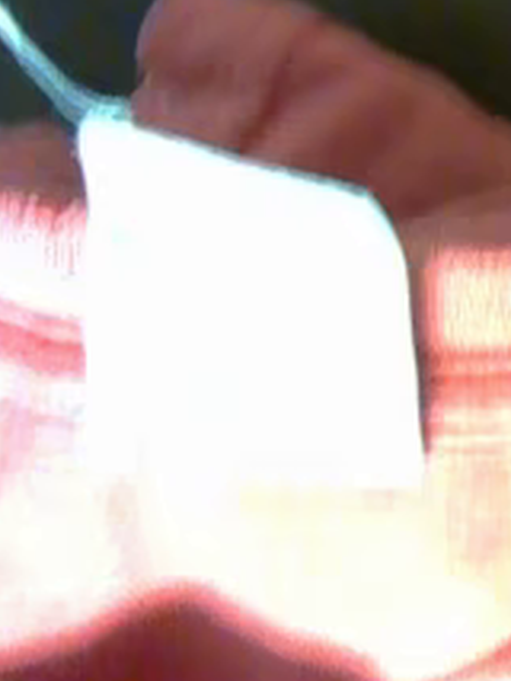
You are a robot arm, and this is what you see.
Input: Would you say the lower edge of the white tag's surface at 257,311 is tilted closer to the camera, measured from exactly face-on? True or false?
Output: false
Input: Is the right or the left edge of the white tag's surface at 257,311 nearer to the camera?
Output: right
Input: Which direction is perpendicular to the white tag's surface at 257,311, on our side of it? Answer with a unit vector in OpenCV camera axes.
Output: [-0.58, 0.43, -0.69]
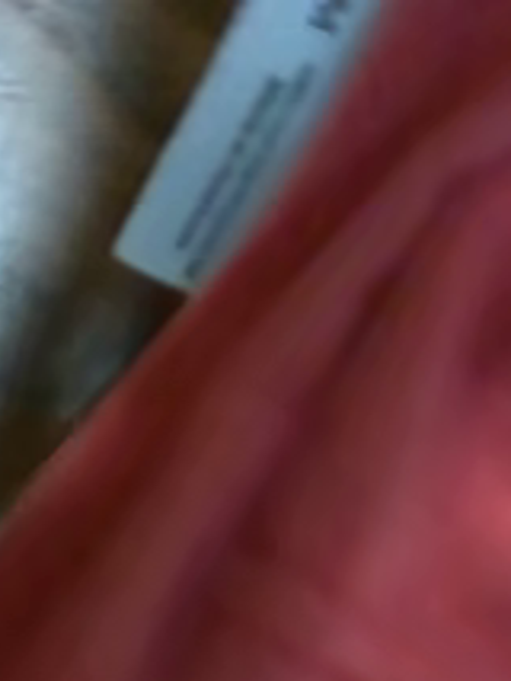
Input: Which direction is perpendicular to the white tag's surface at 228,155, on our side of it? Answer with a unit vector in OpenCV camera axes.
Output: [0.06, 0.38, -0.92]
